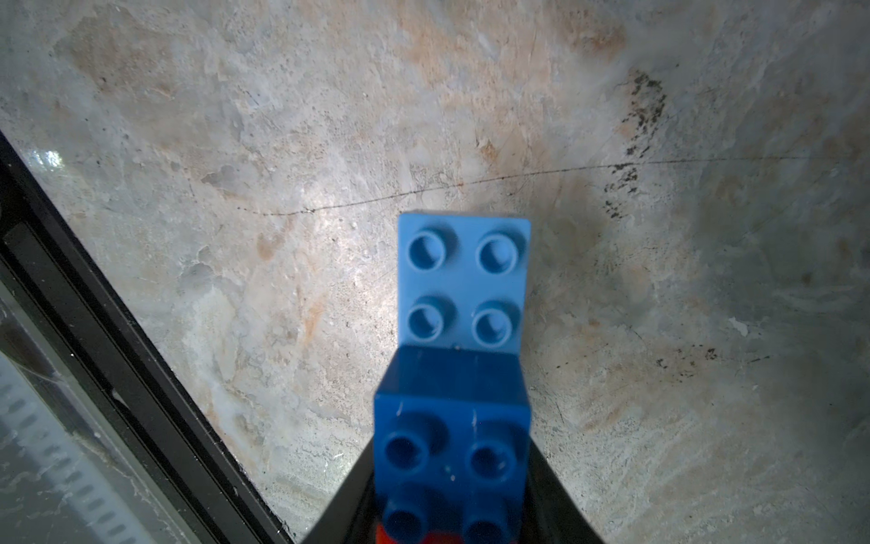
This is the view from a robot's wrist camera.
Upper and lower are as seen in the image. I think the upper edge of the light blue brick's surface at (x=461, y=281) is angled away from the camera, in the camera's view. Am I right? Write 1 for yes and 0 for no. 0
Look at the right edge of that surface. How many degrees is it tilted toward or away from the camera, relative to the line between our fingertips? Toward by 3°
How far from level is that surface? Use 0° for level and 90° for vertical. 7°
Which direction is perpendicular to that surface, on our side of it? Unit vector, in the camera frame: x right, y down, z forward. [-0.08, 0.12, -0.99]
